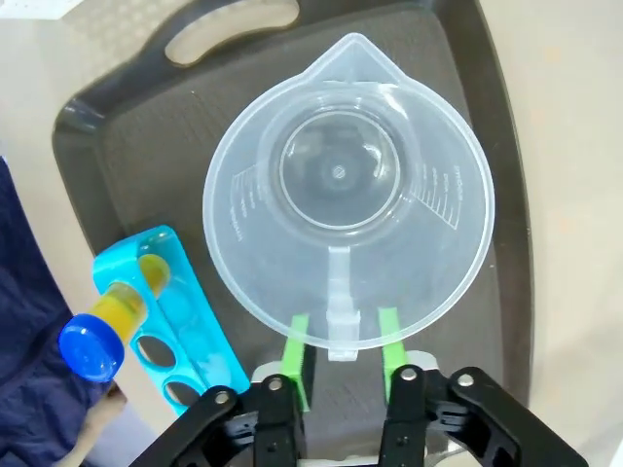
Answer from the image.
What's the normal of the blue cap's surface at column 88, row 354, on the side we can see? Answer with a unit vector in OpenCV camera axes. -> (0.10, 0.26, -0.96)
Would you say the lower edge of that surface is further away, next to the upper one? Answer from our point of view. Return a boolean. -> True
